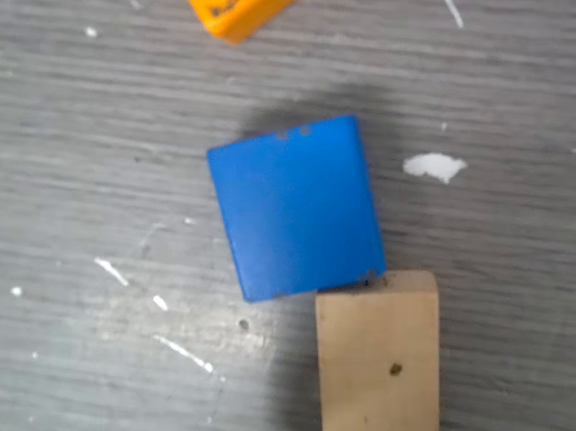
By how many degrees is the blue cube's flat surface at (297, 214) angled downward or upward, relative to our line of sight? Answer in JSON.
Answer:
{"direction": "down", "degrees": 12}
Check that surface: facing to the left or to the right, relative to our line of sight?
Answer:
left
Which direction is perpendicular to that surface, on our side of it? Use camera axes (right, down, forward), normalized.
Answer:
x=-0.21, y=0.20, z=-0.96
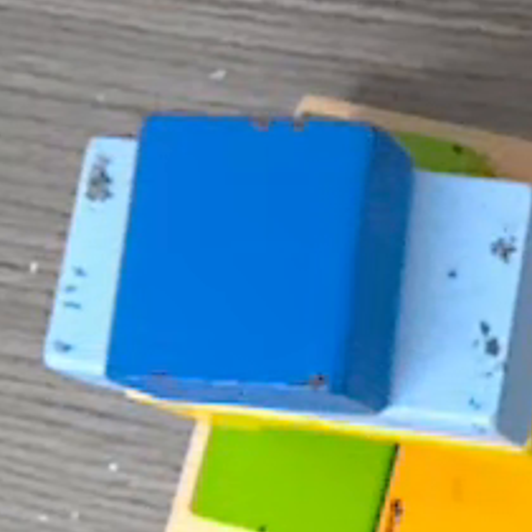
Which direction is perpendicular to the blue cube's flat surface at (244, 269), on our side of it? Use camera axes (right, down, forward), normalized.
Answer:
x=-0.39, y=-0.21, z=-0.89
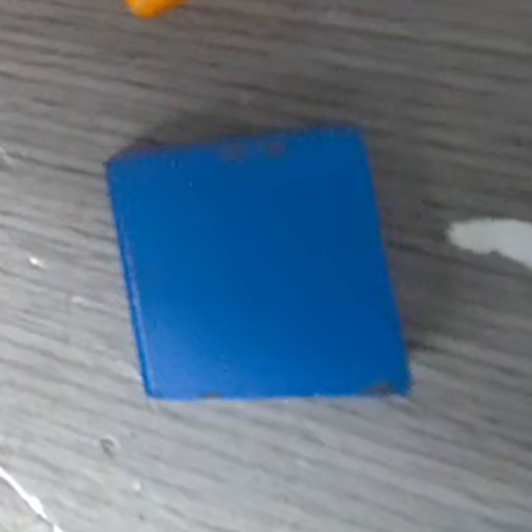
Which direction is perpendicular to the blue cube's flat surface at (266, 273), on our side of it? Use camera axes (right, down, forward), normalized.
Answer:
x=-0.02, y=0.17, z=-0.98
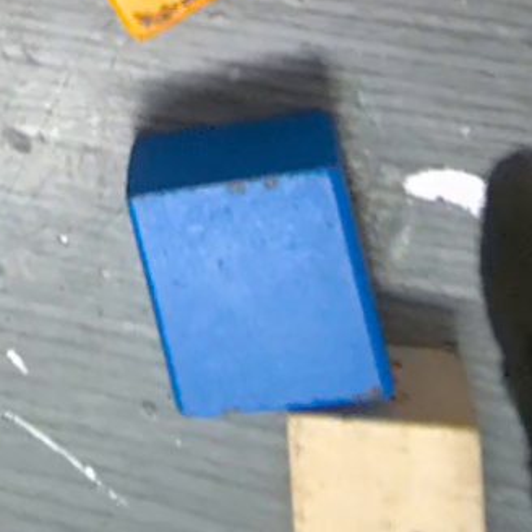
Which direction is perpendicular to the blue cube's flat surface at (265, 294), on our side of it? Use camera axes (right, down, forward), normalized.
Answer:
x=0.00, y=0.55, z=-0.84
